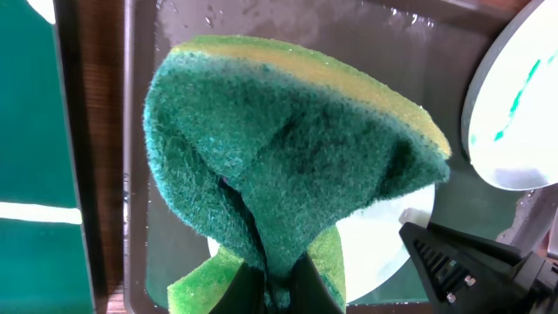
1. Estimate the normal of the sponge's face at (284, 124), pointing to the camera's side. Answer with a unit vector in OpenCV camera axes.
[-0.04, 0.44, -0.90]
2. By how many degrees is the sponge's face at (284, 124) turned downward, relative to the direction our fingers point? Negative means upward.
0
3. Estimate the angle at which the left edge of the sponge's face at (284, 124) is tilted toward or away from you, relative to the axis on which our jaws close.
Away by 2 deg.
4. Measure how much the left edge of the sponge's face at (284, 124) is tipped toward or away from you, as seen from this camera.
Away by 1 deg.
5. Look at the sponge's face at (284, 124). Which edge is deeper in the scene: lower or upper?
Lower.
